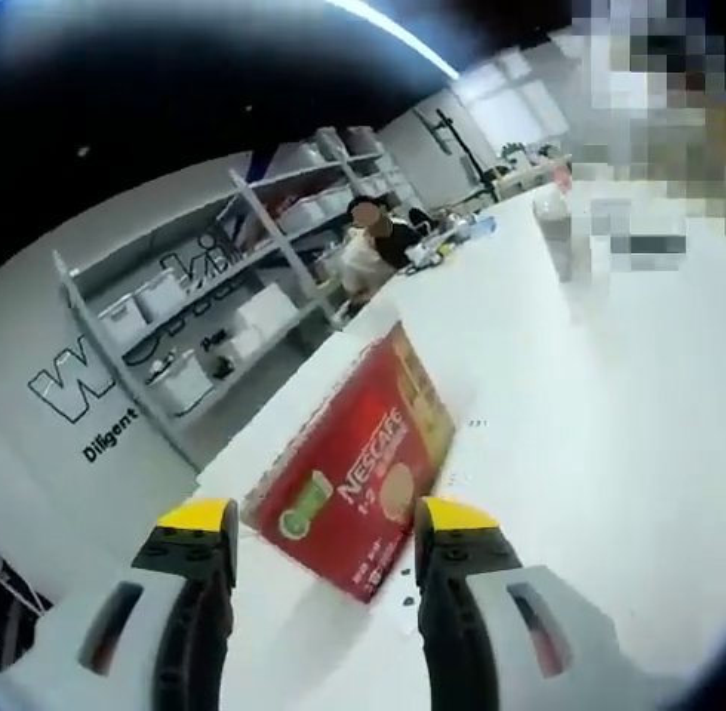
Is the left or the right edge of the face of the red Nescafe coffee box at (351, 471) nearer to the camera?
left
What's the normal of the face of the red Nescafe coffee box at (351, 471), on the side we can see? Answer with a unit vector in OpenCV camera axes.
x=0.73, y=-0.16, z=-0.66
